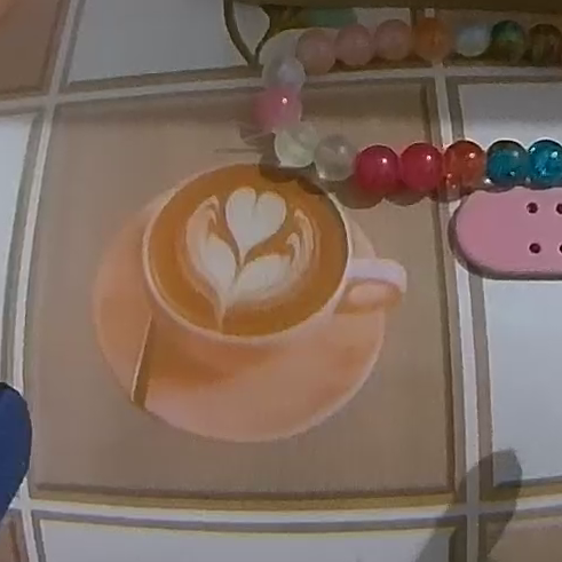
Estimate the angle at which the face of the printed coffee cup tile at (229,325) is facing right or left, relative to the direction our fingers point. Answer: left by 5°
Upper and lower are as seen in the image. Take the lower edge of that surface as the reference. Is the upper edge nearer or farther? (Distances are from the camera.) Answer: farther
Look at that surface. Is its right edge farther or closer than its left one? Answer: closer
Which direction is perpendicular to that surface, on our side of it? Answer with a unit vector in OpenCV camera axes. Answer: (-0.10, -0.31, -0.94)
